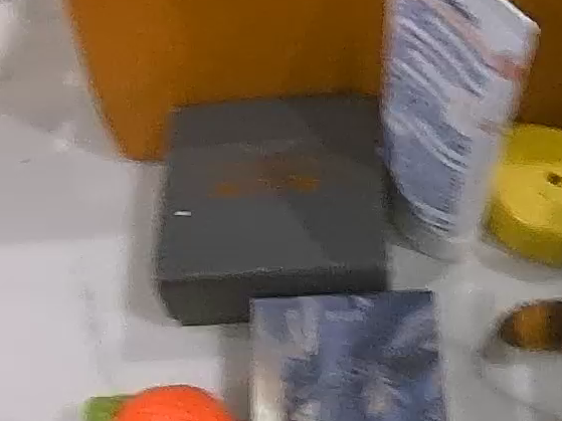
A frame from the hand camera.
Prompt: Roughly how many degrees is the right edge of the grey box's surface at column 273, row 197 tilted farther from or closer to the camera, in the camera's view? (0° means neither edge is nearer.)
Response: Closer by 9 deg

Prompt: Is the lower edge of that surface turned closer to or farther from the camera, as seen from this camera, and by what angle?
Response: Closer by 38 deg

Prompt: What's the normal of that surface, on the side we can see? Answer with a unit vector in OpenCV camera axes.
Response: (-0.12, -0.59, -0.80)

